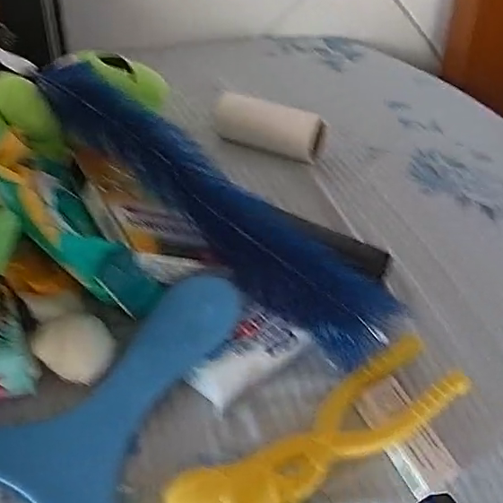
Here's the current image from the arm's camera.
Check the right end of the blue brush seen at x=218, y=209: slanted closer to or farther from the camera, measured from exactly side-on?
closer

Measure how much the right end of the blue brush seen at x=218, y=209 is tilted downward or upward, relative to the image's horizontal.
40 deg down

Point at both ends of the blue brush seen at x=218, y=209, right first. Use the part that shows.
x=388, y=359 and x=40, y=70

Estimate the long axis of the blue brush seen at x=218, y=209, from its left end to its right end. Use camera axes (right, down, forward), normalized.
(0.74, 0.64, -0.19)

